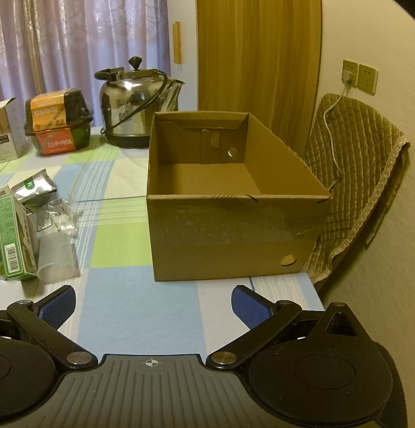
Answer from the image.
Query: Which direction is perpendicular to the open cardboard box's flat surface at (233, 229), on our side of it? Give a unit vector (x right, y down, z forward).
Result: (0.13, 0.61, -0.78)
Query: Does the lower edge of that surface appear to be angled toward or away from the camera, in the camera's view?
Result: away from the camera
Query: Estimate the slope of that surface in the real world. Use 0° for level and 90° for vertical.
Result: 89°
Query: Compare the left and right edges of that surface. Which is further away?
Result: the right edge
